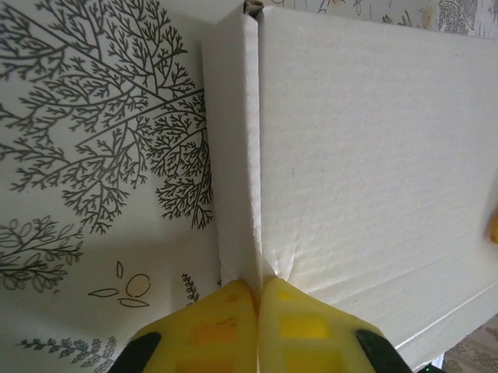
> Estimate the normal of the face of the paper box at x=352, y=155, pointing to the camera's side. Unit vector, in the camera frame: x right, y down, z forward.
x=0.56, y=0.21, z=-0.80
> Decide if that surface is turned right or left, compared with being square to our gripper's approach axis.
right
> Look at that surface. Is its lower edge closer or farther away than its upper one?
farther away
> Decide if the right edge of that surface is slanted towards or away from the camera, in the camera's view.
away
